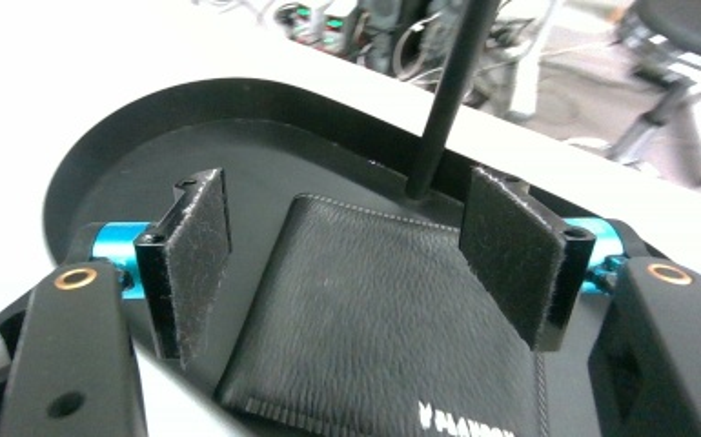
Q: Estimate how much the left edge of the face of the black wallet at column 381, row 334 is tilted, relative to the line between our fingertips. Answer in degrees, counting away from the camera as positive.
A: -3
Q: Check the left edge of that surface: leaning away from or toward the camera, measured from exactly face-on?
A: toward
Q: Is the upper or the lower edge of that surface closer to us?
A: lower
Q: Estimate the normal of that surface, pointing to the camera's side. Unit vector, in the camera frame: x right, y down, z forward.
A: x=0.13, y=-0.57, z=-0.81
